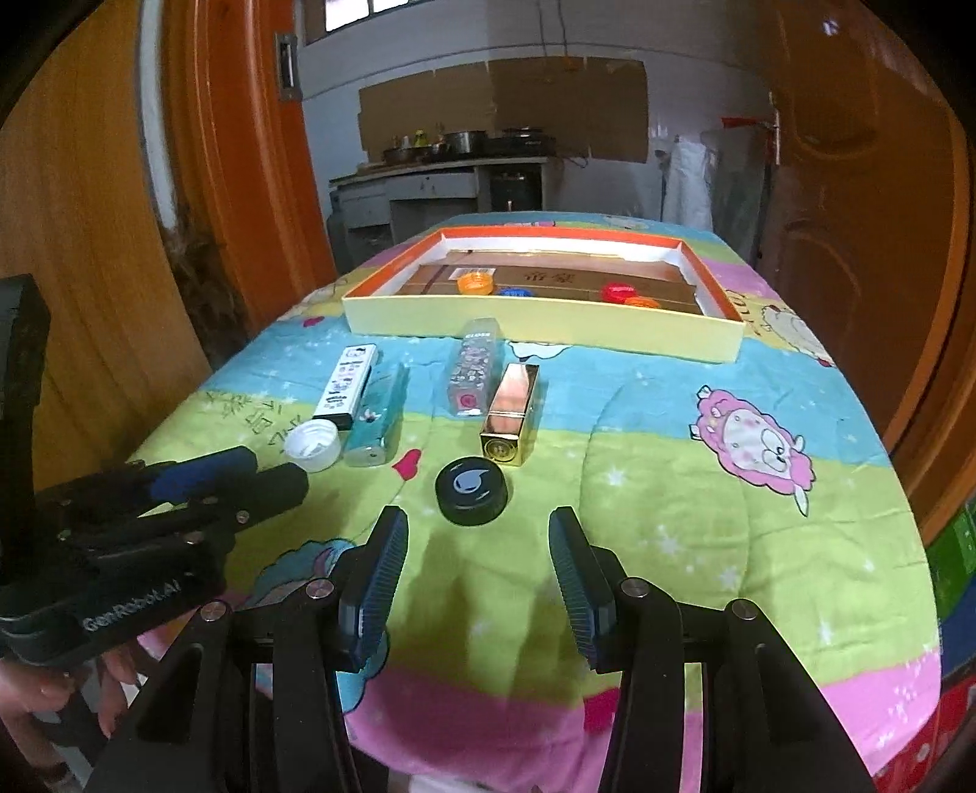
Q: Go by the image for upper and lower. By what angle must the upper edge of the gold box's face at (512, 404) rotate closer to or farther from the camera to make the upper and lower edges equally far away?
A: turn it closer to the camera by 52°
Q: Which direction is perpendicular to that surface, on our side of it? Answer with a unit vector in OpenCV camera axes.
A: [-0.08, -0.80, -0.60]
